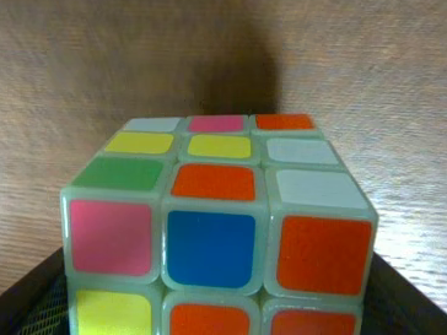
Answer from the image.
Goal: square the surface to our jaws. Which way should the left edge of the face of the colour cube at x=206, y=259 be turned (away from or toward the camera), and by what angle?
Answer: turn it 4 degrees toward the camera
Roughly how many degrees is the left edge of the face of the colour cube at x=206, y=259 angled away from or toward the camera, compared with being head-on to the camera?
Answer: 4 degrees away from the camera
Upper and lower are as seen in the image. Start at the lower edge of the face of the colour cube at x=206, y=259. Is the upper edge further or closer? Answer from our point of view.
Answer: closer
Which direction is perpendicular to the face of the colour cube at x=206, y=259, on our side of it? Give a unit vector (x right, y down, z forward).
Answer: [-0.02, 0.38, -0.93]
